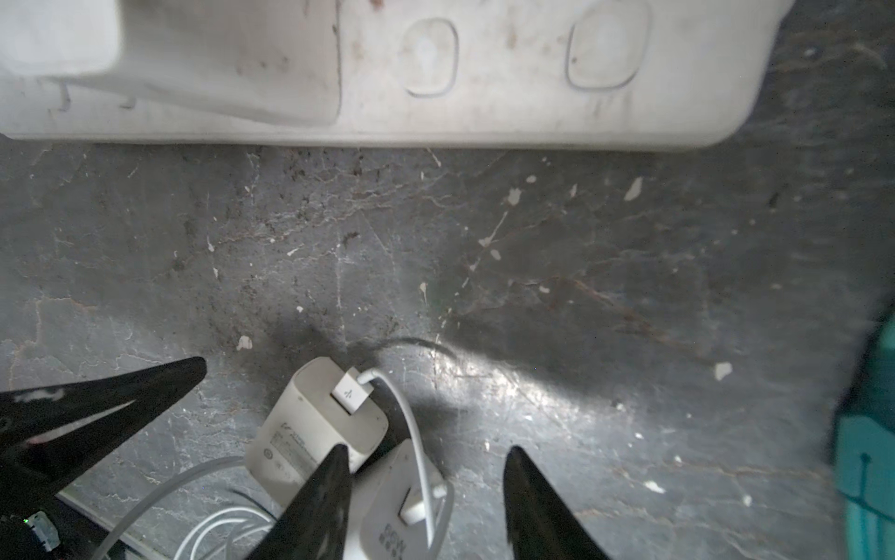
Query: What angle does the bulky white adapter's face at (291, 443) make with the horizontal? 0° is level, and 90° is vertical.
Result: 1 degree
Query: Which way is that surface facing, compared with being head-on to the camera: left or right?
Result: left
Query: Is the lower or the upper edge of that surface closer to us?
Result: the upper edge
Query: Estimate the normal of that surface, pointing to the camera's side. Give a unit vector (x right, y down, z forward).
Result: (-0.27, 0.20, -0.94)
